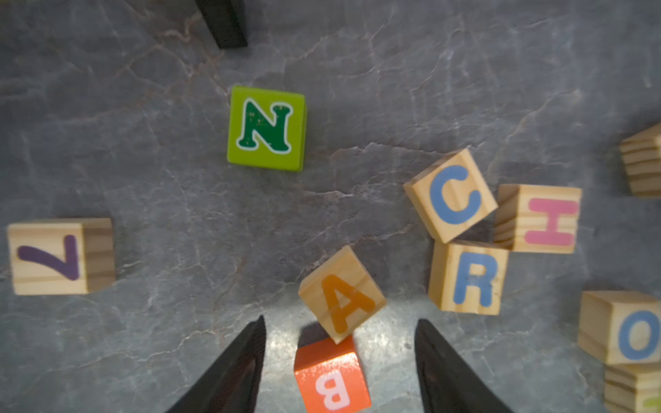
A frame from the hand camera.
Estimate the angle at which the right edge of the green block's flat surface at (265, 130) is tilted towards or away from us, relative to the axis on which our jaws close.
3° away

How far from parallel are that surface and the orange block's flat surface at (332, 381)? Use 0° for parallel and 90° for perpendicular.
1°

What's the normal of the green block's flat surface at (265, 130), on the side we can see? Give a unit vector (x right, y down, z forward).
x=0.04, y=0.09, z=-0.99

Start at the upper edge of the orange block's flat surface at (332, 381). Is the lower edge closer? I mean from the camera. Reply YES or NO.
NO

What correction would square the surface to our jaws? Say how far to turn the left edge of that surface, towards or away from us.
turn it 3° away from us

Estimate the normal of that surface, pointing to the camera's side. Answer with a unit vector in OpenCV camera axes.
x=0.04, y=0.11, z=-0.99

